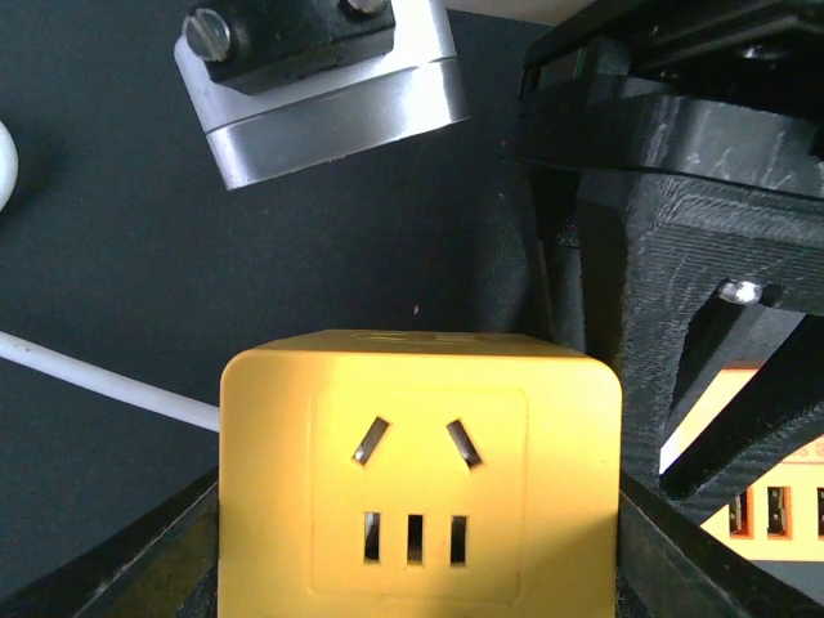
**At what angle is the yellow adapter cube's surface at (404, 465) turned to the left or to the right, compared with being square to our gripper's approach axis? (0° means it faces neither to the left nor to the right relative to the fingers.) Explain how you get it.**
Normal (right, down, forward): [-0.03, -0.04, -1.00]
Fingers: [0.02, -0.42, 0.91]
Result: To the left by 1 degree

